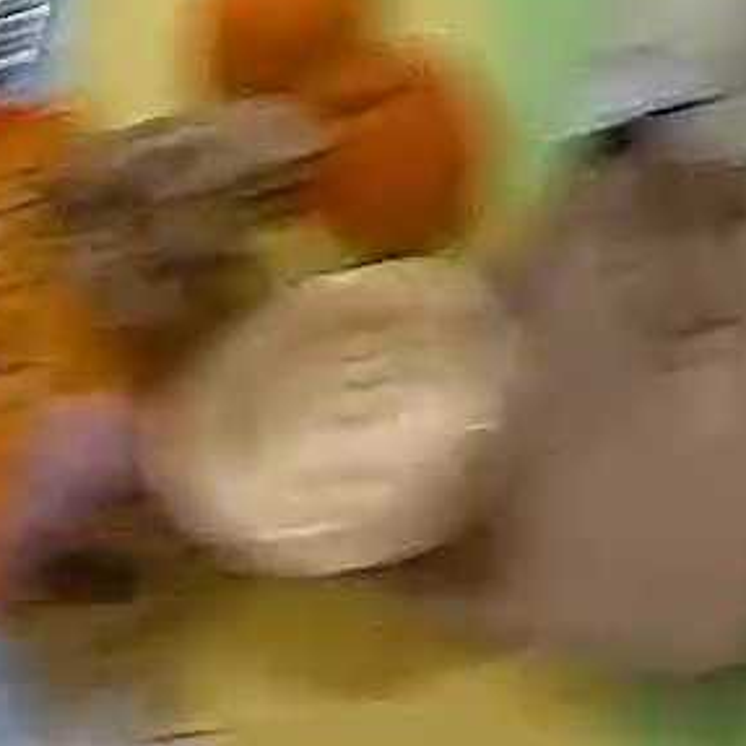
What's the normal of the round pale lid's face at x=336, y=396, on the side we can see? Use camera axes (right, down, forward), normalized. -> [-0.45, -0.56, -0.70]
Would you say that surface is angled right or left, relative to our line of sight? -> Left.
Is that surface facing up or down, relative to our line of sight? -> Up.
